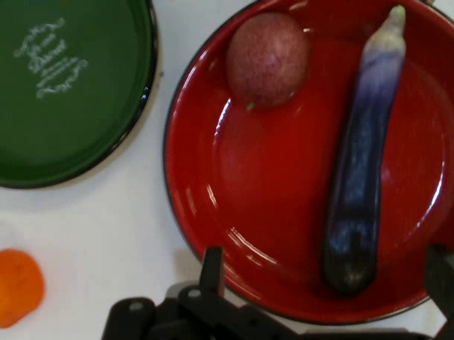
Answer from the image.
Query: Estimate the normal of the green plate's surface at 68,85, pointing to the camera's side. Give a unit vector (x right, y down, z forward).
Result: x=-0.21, y=-0.08, z=-0.97
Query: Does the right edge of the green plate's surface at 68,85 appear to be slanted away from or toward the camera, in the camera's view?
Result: Toward
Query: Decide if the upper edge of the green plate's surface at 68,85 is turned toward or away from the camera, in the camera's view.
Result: Away
